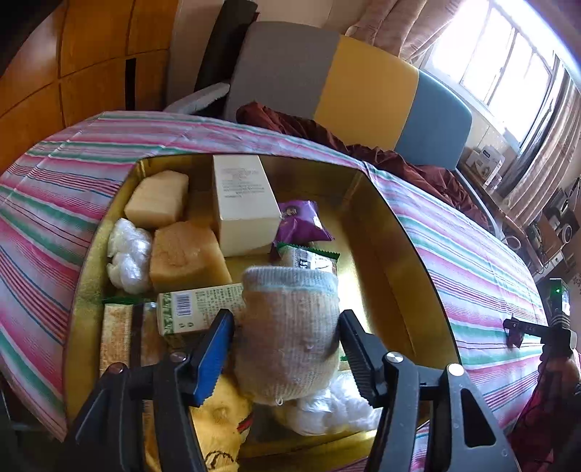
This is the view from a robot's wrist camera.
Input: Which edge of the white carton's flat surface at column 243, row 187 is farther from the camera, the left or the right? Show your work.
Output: Normal (right, down, forward): x=0.26, y=-0.63, z=-0.73
Result: Right.
